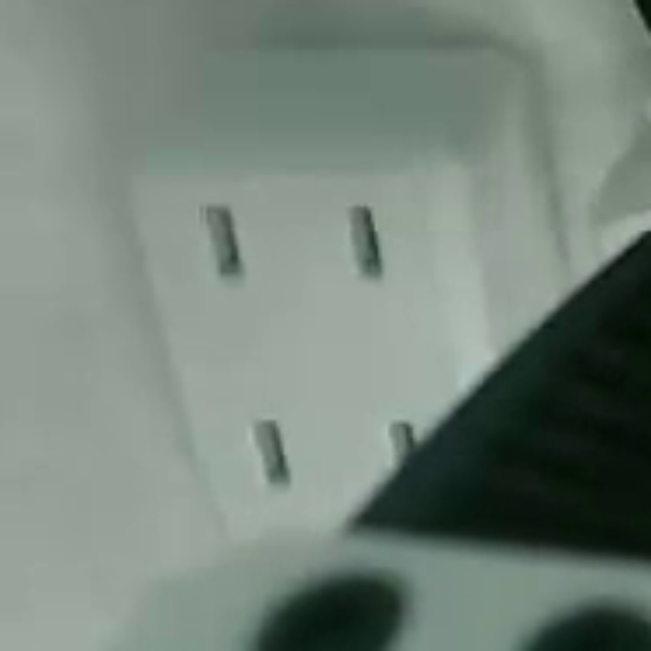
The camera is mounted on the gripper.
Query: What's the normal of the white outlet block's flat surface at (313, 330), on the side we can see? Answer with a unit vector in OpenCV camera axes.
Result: (-0.39, 0.50, -0.77)
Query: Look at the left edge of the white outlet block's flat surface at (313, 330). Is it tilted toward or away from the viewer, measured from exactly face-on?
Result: Away from the viewer
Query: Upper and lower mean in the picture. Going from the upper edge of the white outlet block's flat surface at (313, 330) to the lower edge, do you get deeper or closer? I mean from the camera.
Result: Deeper
